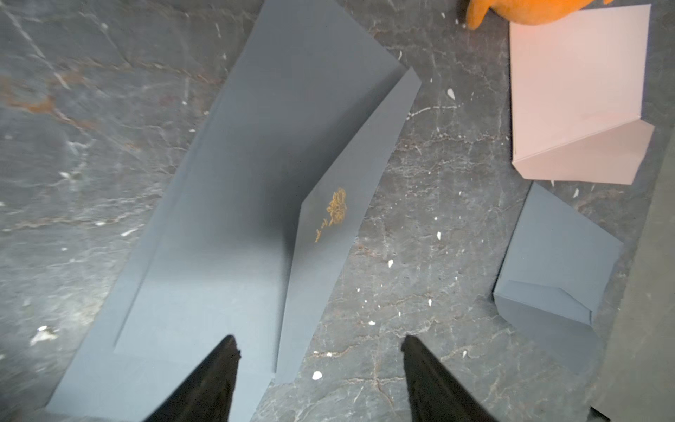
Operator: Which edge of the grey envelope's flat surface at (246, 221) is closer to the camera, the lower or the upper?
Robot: the upper edge
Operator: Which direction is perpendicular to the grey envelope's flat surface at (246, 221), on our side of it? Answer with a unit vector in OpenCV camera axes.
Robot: x=0.37, y=0.15, z=-0.92
